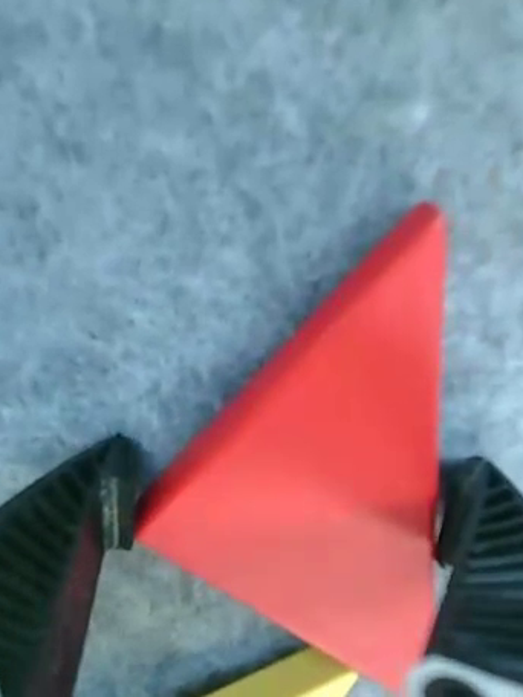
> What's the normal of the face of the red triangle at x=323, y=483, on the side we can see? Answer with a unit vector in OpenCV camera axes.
[0.12, 0.46, -0.88]
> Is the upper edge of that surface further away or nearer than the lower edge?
nearer
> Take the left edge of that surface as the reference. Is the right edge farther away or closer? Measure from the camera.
farther away
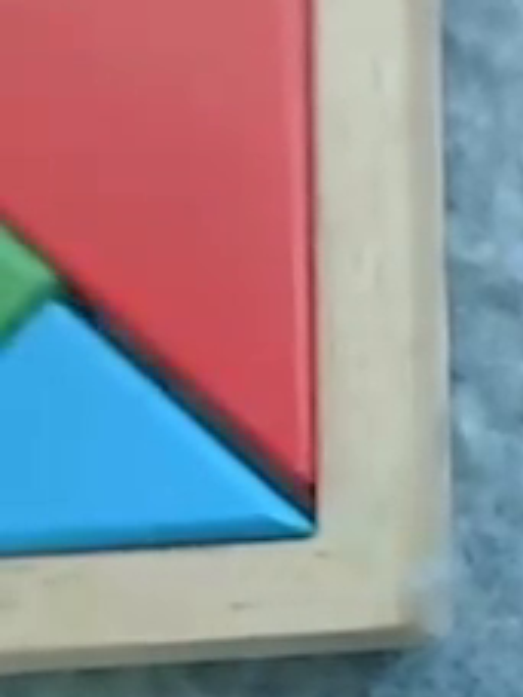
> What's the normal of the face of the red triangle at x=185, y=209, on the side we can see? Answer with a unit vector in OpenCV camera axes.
[-0.41, -0.37, -0.83]
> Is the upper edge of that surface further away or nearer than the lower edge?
further away
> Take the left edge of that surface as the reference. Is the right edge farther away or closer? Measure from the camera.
closer
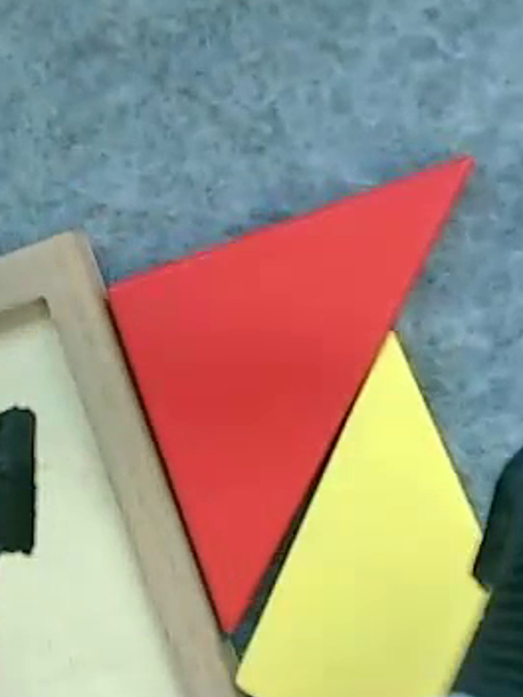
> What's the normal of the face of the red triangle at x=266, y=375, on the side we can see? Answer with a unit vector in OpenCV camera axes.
[-0.18, 0.13, -0.98]
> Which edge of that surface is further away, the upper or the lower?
the lower edge
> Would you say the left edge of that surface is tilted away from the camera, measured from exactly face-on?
yes
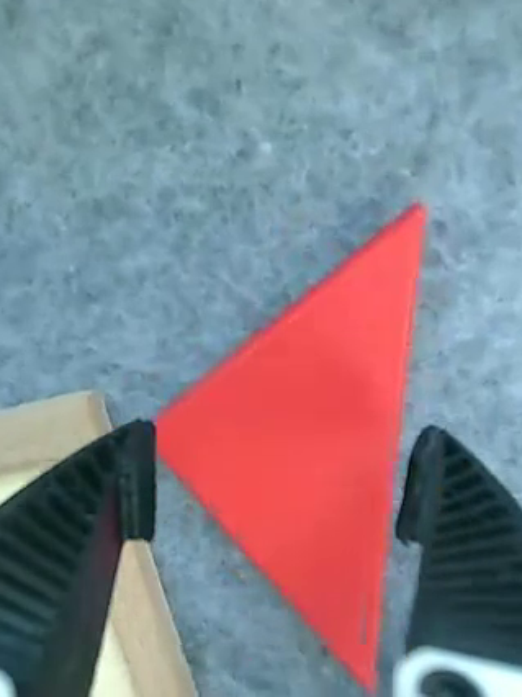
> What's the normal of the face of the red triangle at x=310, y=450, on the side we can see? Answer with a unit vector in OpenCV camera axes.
[-0.09, 0.23, -0.97]
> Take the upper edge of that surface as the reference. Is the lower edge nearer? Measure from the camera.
no
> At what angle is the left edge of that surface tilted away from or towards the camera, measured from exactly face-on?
away from the camera by 2 deg
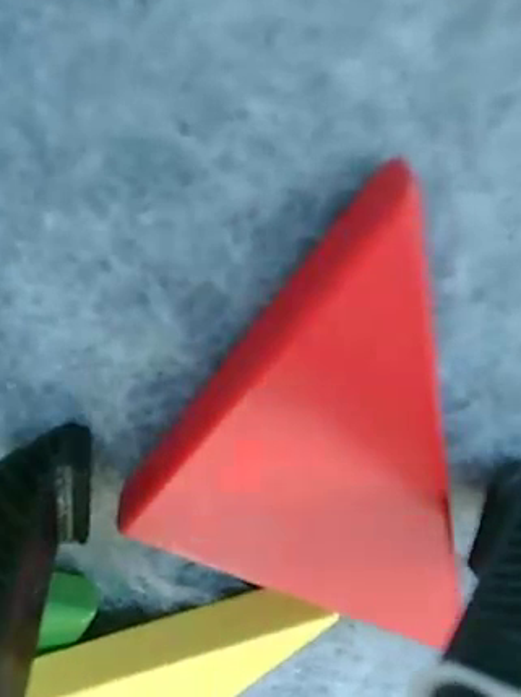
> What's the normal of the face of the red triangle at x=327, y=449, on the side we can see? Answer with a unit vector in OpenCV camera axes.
[0.09, 0.65, -0.76]
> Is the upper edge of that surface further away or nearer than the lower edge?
nearer
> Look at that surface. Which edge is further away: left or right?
the right edge
